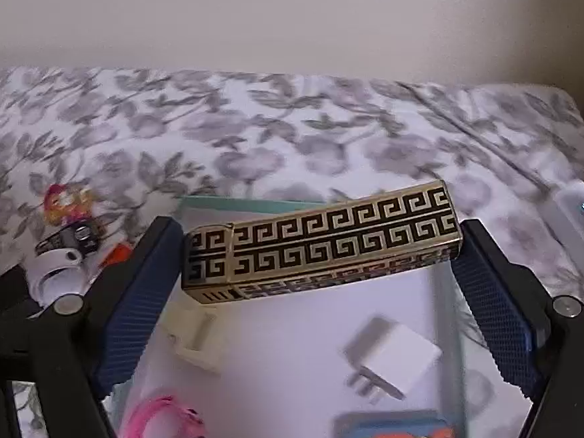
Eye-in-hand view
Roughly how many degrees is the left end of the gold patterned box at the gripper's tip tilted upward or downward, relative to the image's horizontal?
down by 12 degrees

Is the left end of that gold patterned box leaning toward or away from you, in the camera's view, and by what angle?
away by 7 degrees

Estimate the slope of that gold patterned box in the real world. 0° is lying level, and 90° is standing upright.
10 degrees

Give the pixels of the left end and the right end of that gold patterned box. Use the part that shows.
column 179, row 272 and column 455, row 214

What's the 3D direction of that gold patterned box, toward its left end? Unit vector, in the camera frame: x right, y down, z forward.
x=-0.97, y=0.21, z=0.15

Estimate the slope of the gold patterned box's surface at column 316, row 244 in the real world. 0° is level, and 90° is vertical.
13 degrees

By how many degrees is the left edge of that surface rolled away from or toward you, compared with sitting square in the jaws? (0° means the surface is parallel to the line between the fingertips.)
away by 11 degrees

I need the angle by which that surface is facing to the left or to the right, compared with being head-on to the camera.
left by 11 degrees

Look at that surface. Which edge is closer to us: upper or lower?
lower

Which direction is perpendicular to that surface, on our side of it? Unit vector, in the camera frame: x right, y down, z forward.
x=-0.23, y=-0.44, z=-0.87

